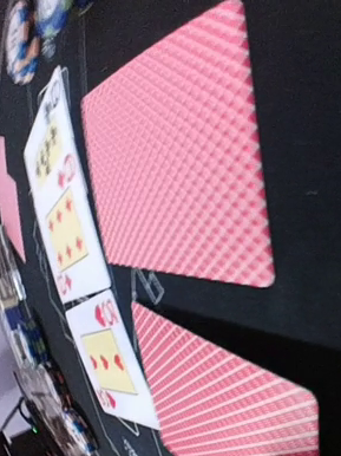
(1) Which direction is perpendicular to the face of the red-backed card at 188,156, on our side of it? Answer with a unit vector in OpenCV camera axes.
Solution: x=-0.83, y=0.20, z=-0.51
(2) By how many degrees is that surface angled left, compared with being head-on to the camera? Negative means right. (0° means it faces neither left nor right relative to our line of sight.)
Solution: 55
